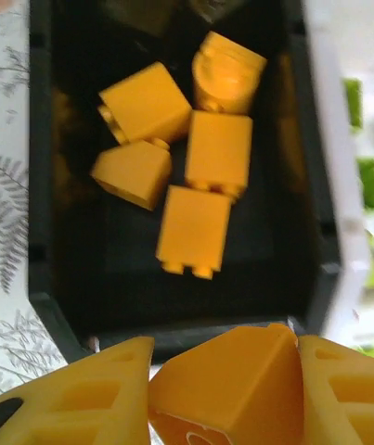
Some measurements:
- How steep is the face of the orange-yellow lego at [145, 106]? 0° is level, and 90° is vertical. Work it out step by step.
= Normal (right, down, forward): (-0.03, -0.15, -0.99)
Up: (-0.05, -0.17, -0.98)
Result: 2 deg.
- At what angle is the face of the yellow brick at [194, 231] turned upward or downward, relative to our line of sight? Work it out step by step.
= Normal (right, down, forward): (-0.05, -0.15, -0.99)
Result: Upward by 7 deg.
